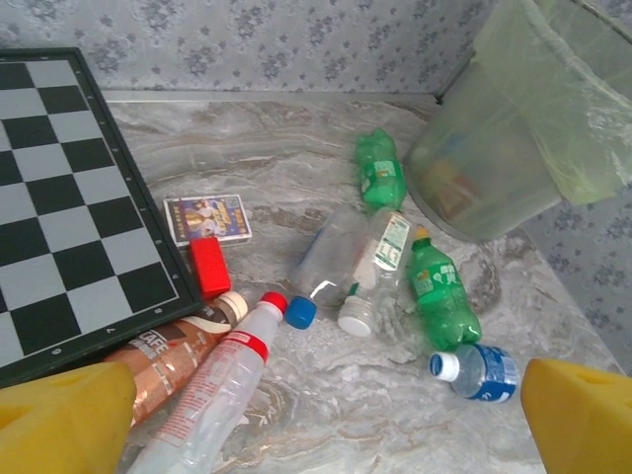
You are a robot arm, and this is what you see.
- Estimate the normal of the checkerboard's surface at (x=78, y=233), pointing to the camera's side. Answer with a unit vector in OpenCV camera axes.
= x=0.37, y=-0.50, z=-0.79
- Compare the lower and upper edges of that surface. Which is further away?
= the upper edge
